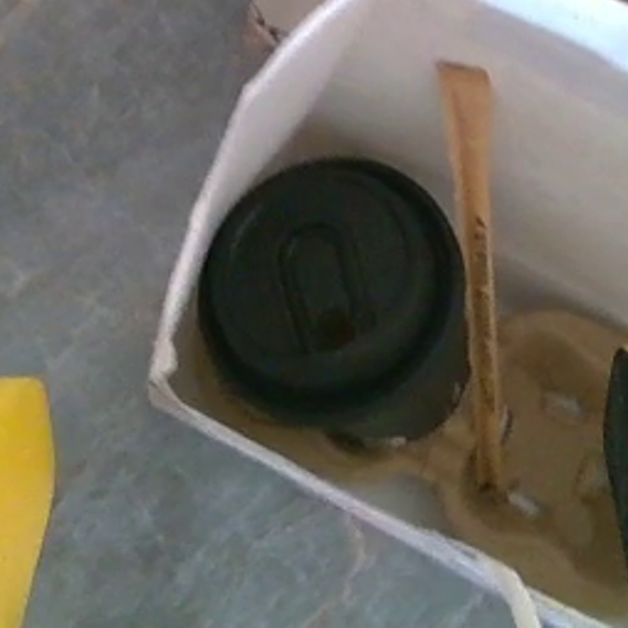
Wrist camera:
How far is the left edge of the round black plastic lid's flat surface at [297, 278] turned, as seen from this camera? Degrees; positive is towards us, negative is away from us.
-12
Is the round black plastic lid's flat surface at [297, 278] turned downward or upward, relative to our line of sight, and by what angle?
15 degrees upward
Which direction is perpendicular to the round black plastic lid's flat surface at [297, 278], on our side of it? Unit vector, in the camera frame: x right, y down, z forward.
(-0.19, -0.22, -0.96)
